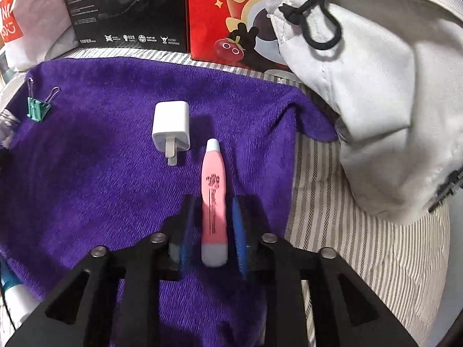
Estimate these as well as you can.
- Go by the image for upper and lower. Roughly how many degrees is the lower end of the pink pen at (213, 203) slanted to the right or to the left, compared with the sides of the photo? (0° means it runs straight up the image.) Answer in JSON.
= {"direction": "right", "degrees": 1}
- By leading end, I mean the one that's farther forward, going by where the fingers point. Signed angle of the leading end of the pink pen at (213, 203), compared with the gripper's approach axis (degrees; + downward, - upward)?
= -45
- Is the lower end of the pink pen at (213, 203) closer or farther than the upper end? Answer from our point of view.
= Closer.
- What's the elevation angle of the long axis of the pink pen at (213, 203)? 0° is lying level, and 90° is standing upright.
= 1 deg.
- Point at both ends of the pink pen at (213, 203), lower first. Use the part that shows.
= (215, 267) and (212, 138)
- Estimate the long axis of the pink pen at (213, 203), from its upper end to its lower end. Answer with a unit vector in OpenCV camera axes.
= [0.06, 0.92, -0.39]
